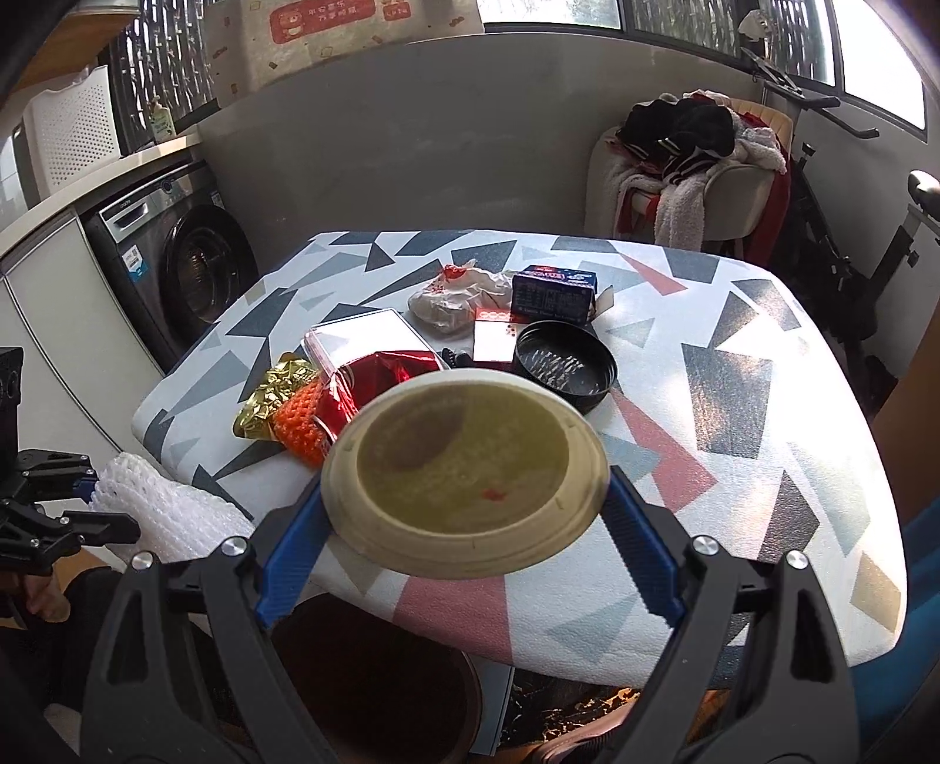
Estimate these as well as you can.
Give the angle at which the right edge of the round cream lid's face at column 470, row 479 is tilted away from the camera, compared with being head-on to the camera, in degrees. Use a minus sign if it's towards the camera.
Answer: 3
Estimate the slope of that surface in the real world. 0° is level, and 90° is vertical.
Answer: 40°
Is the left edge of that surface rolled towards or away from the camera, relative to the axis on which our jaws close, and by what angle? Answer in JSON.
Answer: {"direction": "towards", "degrees": 2}
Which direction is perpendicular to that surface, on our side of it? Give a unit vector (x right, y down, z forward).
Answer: (0.04, -0.12, -0.99)
